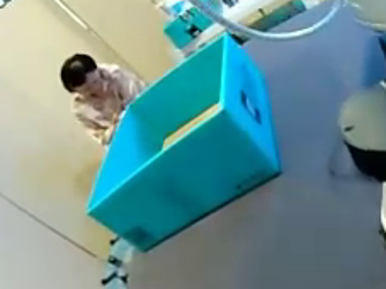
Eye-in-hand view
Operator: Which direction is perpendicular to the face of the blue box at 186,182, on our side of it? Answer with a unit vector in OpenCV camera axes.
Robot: x=-0.04, y=0.58, z=-0.82
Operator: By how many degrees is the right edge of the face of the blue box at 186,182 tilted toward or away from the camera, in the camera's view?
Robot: 3 degrees toward the camera
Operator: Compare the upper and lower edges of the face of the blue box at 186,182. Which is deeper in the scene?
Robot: the lower edge
